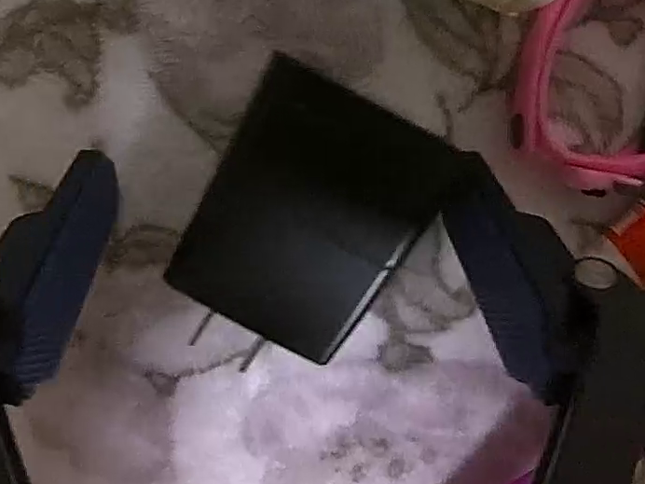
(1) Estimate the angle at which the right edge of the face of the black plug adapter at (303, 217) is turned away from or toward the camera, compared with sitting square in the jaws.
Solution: 7 degrees toward the camera
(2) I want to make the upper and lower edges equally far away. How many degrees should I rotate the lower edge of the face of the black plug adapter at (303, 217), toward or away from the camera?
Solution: turn it 15 degrees toward the camera
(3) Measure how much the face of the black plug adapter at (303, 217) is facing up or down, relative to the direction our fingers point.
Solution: 21 degrees up
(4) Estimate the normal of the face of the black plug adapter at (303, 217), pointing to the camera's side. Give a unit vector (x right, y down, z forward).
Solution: [-0.03, 0.30, -0.95]
